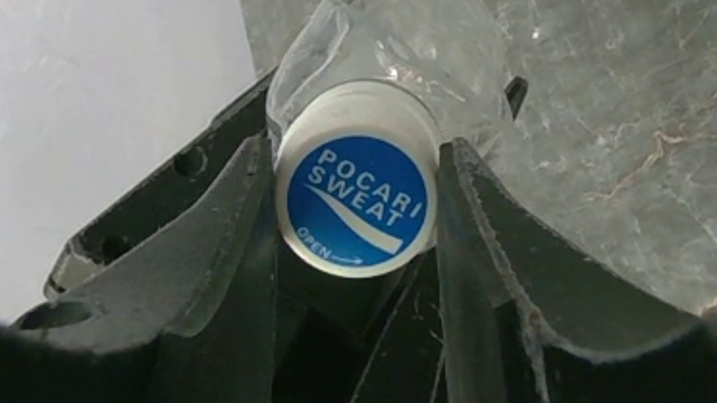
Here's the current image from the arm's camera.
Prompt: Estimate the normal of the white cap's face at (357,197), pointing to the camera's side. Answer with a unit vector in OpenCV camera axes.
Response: [0.04, 0.56, -0.83]

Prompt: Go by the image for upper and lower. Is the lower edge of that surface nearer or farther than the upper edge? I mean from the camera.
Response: Farther.

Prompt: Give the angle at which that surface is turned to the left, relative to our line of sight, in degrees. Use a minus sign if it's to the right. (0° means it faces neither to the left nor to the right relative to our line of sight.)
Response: -3

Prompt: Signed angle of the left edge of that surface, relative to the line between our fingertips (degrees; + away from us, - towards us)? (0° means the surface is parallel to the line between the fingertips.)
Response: -3

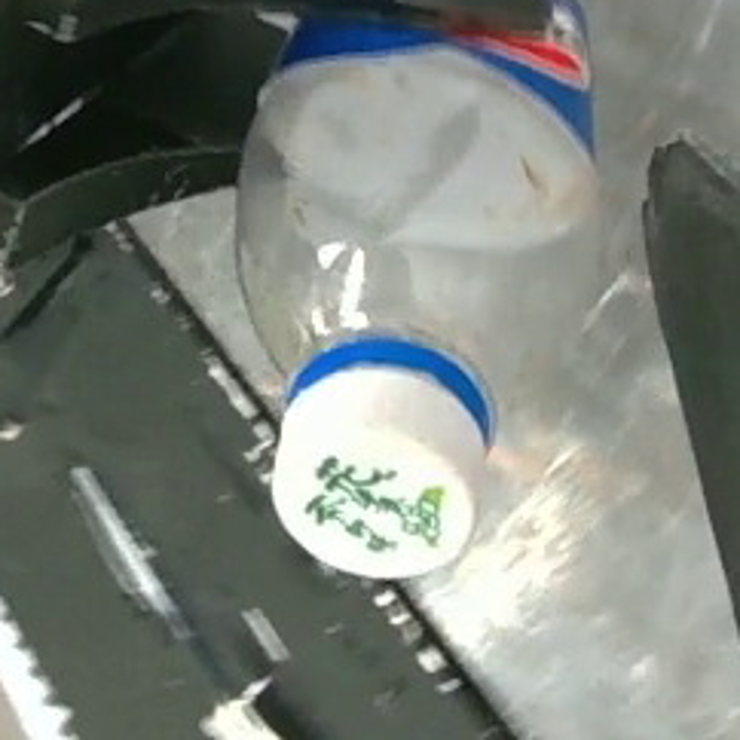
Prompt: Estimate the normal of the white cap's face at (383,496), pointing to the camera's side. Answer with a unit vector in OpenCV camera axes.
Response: [-0.18, 0.58, -0.80]

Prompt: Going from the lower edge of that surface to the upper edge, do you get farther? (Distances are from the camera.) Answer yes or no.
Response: No.

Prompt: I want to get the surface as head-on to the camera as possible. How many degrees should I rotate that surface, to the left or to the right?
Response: Turn it to the right by 13°.

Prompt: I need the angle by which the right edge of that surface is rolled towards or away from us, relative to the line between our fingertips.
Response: Towards us by 13°.

